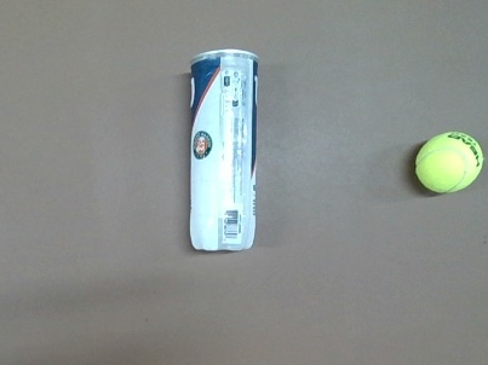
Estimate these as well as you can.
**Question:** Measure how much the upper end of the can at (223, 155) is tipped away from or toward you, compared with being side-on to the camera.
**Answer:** 8° away from me

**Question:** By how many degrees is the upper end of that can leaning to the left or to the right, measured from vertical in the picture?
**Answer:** 1° to the right

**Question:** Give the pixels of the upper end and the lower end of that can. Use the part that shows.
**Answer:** (225, 50) and (221, 250)

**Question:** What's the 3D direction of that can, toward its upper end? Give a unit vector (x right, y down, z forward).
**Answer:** [0.02, -1.00, 0.08]

